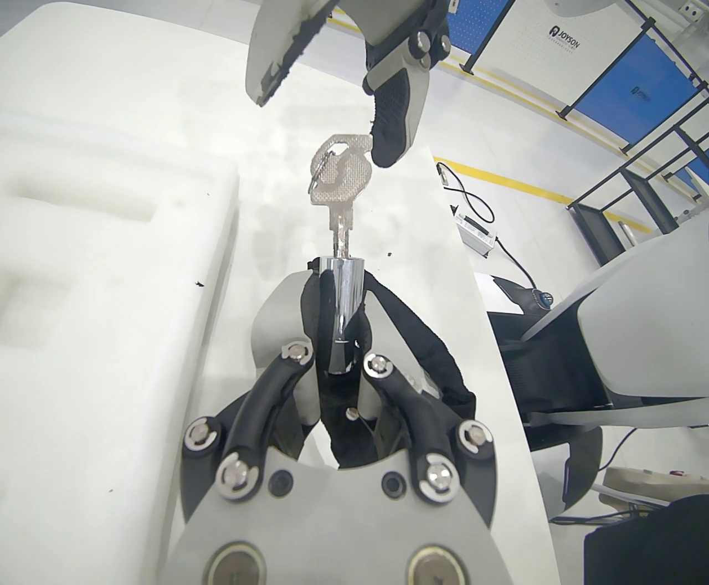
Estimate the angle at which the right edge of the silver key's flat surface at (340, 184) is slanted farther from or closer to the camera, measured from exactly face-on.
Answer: Closer to the camera by 5°.
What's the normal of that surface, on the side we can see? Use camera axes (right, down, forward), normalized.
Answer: x=-0.03, y=0.18, z=-0.98
